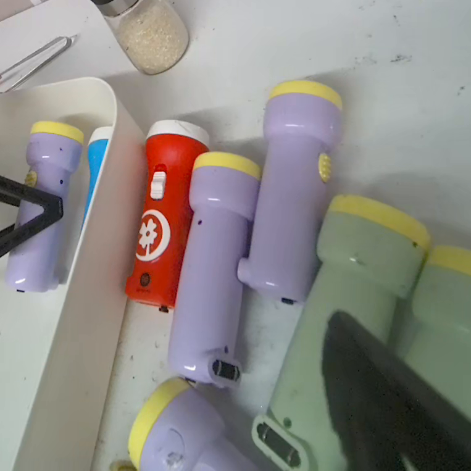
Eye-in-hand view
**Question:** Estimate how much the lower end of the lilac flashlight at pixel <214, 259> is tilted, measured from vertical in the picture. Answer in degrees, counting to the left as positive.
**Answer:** 7

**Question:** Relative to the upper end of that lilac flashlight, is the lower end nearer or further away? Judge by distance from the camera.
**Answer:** nearer

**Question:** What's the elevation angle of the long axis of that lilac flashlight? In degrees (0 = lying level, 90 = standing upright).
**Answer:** 5°

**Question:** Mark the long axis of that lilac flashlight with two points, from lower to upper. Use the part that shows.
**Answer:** <198, 381> and <228, 153>

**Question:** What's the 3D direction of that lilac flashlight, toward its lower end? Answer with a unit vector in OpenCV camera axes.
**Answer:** x=-0.16, y=0.96, z=-0.22

